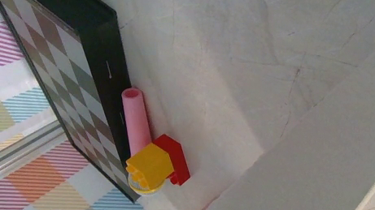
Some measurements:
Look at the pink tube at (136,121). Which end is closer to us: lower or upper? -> upper
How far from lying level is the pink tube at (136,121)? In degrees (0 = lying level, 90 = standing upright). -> 8 degrees
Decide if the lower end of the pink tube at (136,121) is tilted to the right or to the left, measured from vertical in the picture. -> right
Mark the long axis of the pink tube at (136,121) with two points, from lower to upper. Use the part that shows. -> (142,153) and (131,87)
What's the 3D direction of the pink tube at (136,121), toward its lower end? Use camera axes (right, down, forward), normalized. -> (0.01, 0.81, 0.59)
